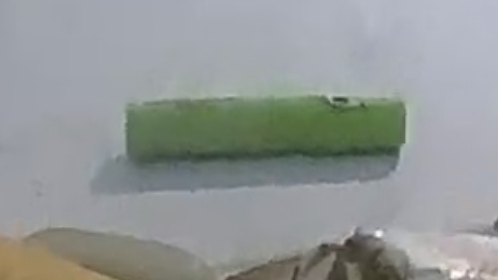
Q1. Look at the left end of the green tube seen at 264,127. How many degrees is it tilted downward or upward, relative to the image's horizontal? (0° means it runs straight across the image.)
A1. 0 deg

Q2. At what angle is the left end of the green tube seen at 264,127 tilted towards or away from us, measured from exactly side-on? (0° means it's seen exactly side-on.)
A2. Towards by 6 deg

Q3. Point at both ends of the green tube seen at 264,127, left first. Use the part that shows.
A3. 124,130 and 404,128

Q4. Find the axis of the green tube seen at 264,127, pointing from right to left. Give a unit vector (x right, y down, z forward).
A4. x=-1.00, y=0.00, z=-0.09

